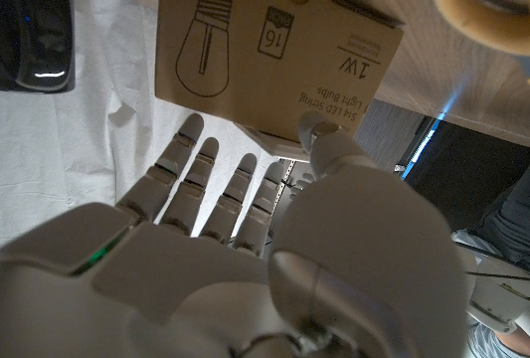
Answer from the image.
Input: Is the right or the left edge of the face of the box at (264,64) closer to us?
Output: The left edge.
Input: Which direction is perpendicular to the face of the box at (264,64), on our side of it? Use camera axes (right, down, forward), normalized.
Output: x=0.16, y=0.43, z=-0.89
